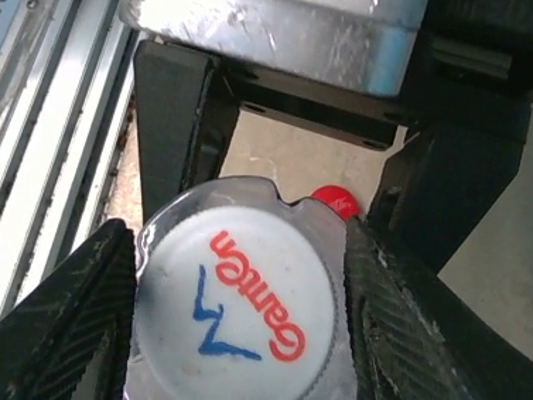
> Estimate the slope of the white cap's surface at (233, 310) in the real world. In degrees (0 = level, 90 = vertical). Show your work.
Normal (right, down, forward): [-0.05, -0.01, -1.00]
Up: [-0.07, -0.24, -0.97]
Result: 13°
